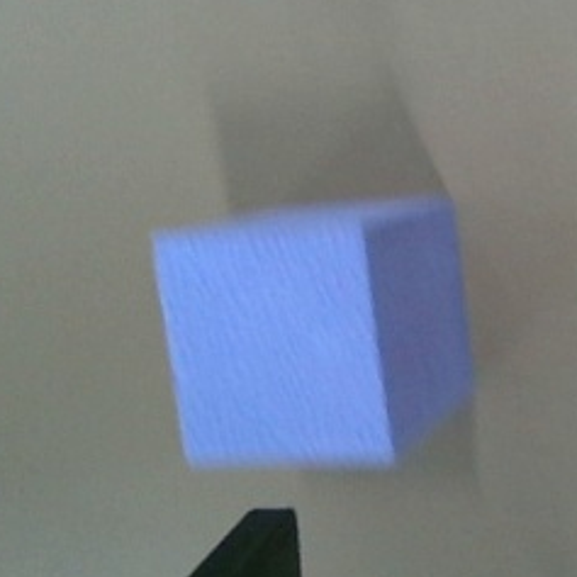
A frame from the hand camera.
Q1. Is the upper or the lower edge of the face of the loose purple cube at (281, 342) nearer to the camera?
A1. Upper

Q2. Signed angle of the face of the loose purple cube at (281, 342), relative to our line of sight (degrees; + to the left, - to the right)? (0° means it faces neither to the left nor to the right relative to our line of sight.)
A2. 31

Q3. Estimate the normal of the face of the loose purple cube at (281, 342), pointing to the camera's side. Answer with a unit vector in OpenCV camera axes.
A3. (-0.49, 0.20, -0.85)

